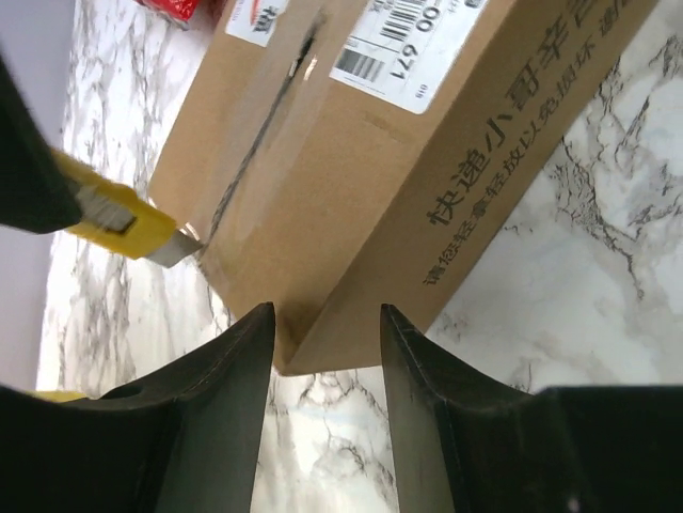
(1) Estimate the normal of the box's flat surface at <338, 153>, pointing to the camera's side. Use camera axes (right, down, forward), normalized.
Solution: [-0.59, -0.12, -0.80]
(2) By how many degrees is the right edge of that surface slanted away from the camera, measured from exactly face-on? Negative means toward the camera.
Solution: -38
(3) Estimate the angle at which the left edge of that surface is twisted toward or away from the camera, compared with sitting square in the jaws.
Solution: 35° away from the camera
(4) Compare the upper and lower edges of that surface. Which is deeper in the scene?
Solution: the upper edge
